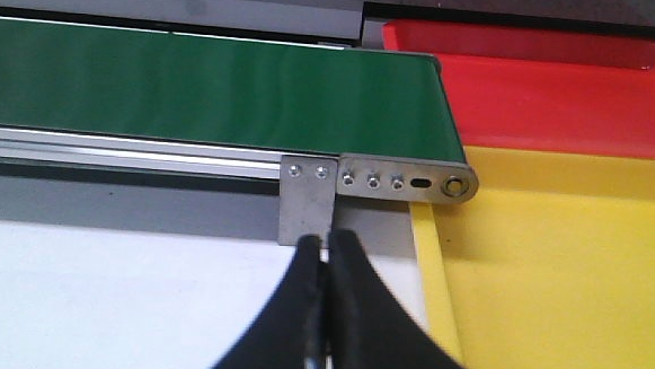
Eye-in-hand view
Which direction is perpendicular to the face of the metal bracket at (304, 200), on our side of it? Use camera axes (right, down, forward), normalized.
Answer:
x=-0.05, y=0.59, z=-0.80
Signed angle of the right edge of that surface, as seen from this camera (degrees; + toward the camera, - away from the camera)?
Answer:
6
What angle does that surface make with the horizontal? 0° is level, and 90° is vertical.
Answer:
89°
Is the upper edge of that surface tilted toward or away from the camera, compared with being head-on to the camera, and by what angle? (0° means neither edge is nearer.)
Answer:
toward by 38°
